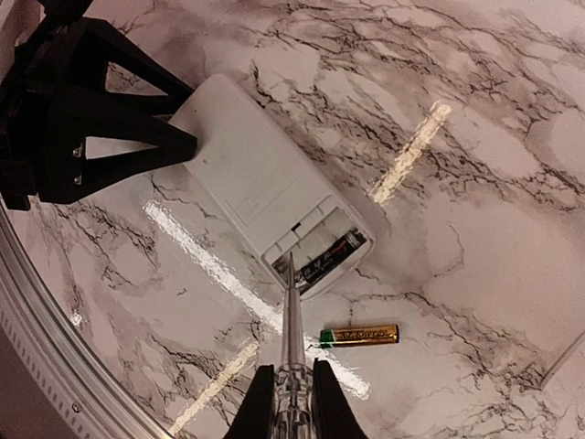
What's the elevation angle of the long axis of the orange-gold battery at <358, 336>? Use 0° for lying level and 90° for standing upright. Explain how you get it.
Ends: left <317, 338>; right <398, 333>
Axis, right to left (right, down, forward): (-0.96, 0.12, 0.25)
Up: (-0.22, 0.00, -0.98)
Result: 2°
